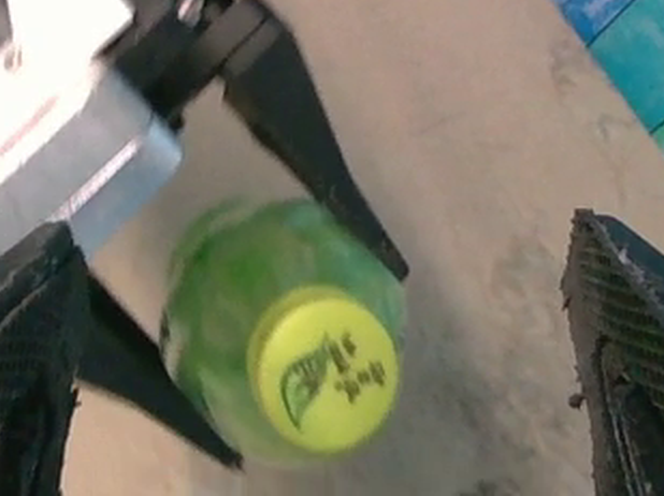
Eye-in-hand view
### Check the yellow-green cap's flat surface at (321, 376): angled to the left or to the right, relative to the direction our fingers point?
Right.

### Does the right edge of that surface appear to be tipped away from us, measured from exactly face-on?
Yes.

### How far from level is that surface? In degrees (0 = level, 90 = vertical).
34°.

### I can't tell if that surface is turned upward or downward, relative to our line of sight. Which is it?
Down.

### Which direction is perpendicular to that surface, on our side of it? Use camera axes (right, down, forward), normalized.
x=0.21, y=0.07, z=-0.98

